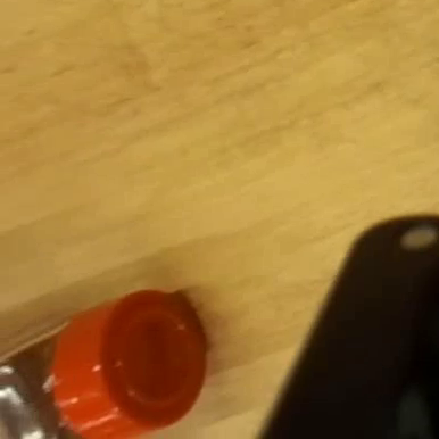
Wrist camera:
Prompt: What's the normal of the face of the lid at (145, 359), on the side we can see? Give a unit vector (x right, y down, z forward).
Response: [0.72, -0.29, -0.63]

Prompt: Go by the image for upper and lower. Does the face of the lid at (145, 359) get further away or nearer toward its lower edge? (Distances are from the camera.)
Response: Nearer

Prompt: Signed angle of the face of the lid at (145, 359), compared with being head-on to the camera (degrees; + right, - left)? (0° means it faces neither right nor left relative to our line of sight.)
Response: 44

